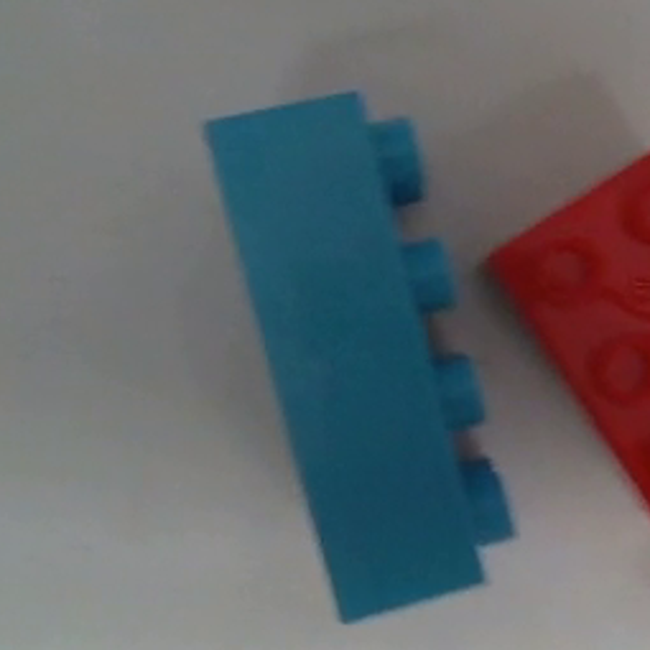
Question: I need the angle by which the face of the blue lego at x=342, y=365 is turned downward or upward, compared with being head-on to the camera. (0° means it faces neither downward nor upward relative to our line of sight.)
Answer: downward by 3 degrees

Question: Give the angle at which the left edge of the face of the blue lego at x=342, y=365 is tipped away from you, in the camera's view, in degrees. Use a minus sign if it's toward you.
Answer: 5

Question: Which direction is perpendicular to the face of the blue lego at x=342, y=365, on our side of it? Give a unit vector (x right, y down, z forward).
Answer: (-0.10, 0.01, -1.00)

